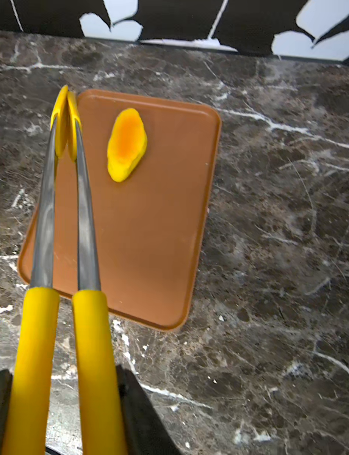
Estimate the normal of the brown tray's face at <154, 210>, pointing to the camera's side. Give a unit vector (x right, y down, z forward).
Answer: x=0.24, y=-0.34, z=-0.91
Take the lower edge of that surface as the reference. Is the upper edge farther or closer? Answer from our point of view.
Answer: farther
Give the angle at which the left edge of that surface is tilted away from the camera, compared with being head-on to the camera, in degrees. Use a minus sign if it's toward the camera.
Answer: -11
